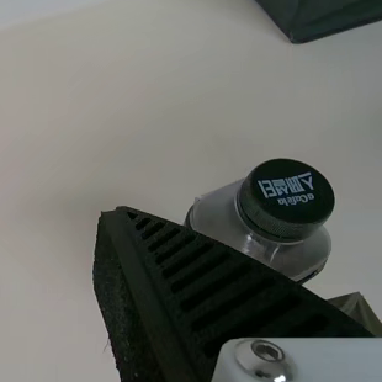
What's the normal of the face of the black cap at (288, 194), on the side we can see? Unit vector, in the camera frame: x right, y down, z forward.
(0.21, -0.49, -0.85)
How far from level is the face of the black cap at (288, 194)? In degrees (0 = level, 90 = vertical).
1 degree
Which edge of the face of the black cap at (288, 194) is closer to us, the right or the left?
Left
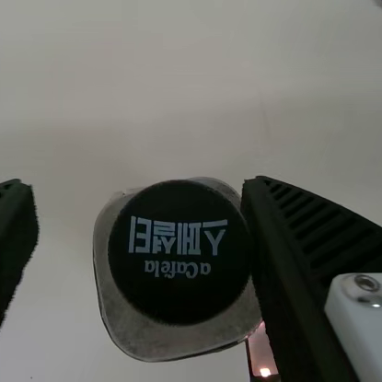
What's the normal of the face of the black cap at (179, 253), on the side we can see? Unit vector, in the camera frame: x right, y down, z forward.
(0.04, -0.25, -0.97)
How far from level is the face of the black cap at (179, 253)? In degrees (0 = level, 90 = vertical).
1 degree
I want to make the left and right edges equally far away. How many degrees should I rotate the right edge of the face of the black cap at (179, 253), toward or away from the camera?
Turn it toward the camera by 1 degree
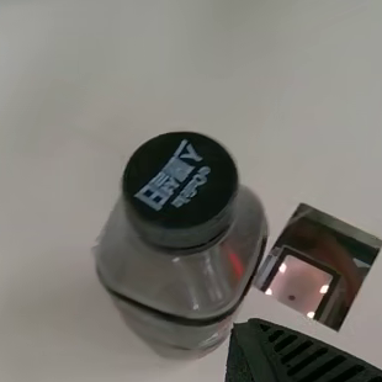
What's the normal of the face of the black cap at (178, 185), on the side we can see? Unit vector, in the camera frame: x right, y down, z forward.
(0.02, -0.45, -0.89)
